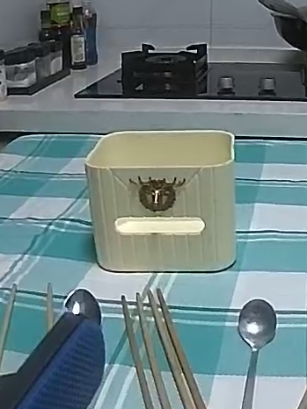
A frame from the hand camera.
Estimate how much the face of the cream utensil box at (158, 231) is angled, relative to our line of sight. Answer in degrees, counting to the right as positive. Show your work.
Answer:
Normal (right, down, forward): [-0.13, 0.42, -0.90]
Result: -8
